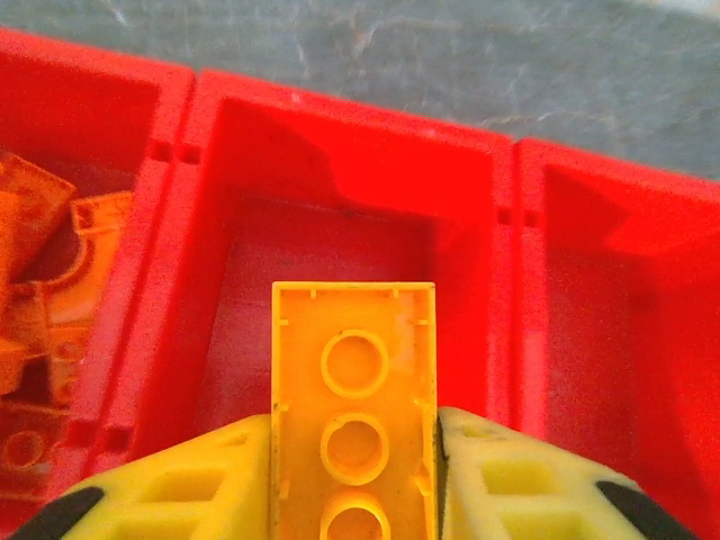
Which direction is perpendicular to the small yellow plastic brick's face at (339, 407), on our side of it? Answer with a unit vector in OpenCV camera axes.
[0.08, -0.15, -0.98]

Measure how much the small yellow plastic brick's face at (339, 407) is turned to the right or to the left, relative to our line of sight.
Right by 2 degrees

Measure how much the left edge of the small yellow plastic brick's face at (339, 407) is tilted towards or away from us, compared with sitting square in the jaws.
Towards by 6 degrees

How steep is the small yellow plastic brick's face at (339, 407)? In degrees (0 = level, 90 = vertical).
10 degrees

